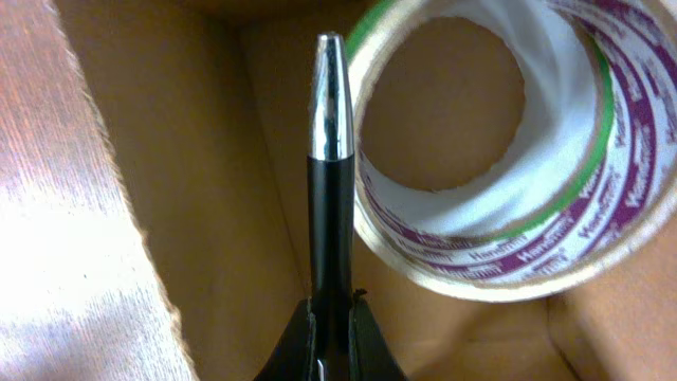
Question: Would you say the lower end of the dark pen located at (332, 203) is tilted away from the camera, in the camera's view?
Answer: Yes

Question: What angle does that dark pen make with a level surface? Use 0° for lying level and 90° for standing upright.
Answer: 1°

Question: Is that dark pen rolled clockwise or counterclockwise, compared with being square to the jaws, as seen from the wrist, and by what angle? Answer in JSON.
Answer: {"direction": "none", "degrees": 0}

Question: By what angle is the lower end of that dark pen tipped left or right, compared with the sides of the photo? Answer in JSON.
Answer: {"direction": "none", "degrees": 0}

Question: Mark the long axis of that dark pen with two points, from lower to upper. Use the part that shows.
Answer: (331, 379) and (333, 33)

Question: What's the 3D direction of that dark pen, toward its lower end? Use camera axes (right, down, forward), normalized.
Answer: (-0.01, 0.95, 0.30)

